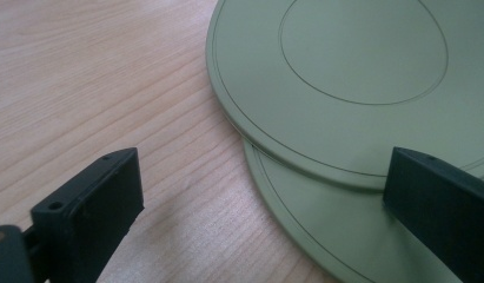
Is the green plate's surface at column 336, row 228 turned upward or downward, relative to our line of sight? up
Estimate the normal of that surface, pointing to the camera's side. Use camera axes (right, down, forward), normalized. [0.06, -0.50, -0.86]
